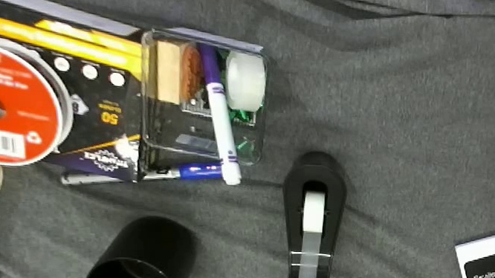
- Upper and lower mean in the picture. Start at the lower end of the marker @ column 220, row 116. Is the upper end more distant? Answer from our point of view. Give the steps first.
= Ends: upper column 206, row 43; lower column 233, row 185
Axis, lower to upper (right, down, forward): x=-0.14, y=-0.91, z=0.40
Result: Yep
